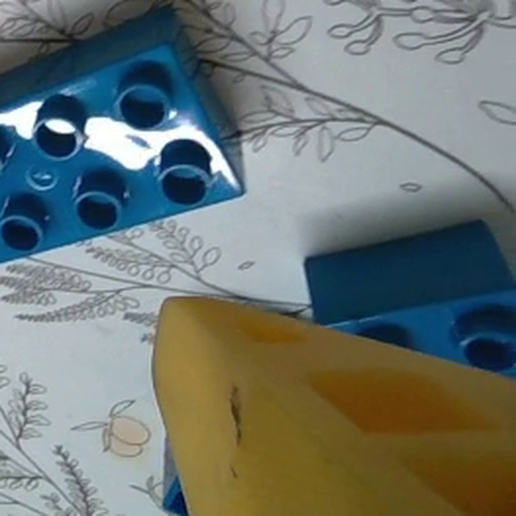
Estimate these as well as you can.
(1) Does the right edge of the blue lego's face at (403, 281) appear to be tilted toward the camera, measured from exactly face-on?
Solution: yes
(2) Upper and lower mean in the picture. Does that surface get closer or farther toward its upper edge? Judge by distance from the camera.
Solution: farther
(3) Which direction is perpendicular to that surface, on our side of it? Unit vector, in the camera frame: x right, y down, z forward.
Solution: x=-0.34, y=-0.74, z=-0.58
